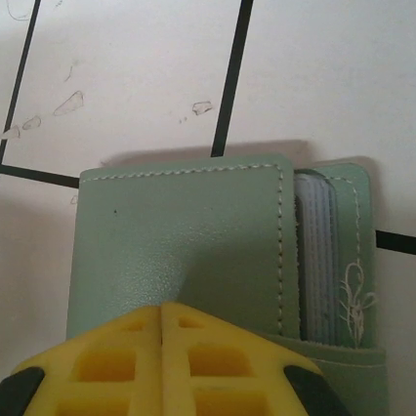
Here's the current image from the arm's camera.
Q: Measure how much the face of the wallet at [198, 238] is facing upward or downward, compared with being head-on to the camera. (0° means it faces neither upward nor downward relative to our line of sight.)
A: 1 deg upward.
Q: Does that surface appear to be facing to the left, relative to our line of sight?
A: Yes.
